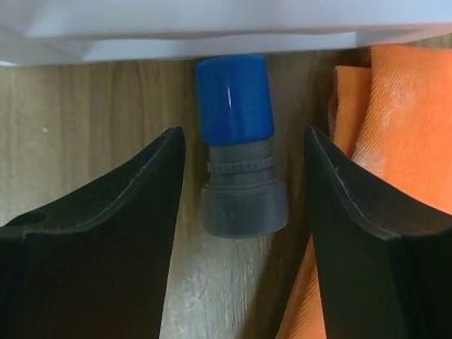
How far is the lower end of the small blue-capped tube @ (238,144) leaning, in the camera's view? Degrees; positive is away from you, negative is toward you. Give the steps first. Ends: lower (246,237); upper (230,56)
Axis, upper to lower (right, down, forward): x=0.09, y=0.99, z=0.11
Result: 3
